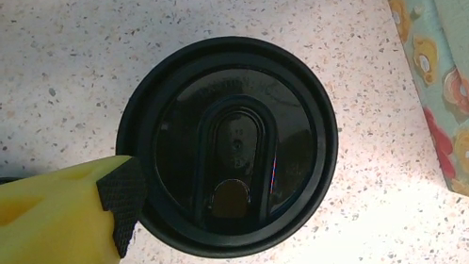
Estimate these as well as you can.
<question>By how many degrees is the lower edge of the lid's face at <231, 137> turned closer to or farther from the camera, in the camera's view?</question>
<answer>Farther by 6°.</answer>
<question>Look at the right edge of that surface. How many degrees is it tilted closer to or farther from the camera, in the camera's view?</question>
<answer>0°.</answer>
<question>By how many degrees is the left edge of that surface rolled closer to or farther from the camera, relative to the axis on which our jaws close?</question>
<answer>Closer by 12°.</answer>
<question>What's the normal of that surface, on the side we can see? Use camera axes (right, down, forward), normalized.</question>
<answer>[0.01, 0.09, -1.00]</answer>
